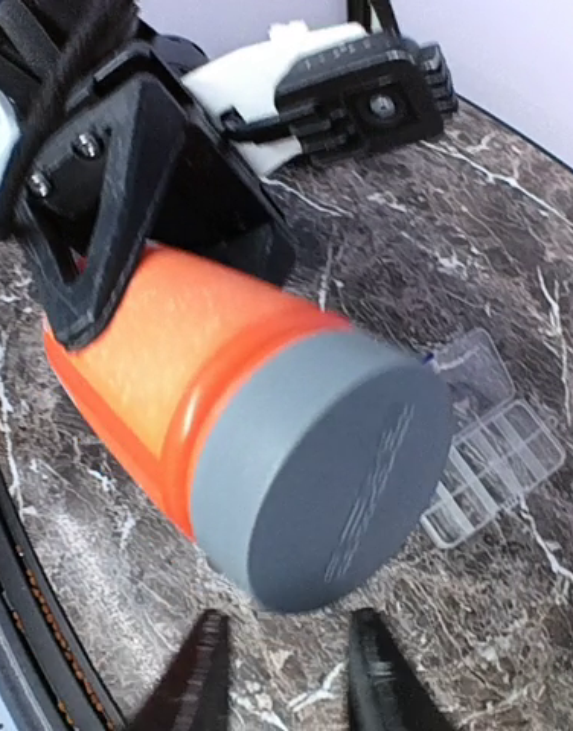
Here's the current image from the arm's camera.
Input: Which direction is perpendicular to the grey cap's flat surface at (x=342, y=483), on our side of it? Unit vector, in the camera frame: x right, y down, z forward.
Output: [0.62, 0.31, -0.72]
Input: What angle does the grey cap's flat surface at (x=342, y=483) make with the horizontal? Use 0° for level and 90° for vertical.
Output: 65°
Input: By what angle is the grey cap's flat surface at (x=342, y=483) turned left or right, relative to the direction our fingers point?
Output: Right by 38°
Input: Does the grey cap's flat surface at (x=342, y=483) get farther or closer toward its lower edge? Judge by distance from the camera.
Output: Farther
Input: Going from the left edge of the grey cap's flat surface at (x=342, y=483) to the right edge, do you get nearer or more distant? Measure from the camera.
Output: More distant
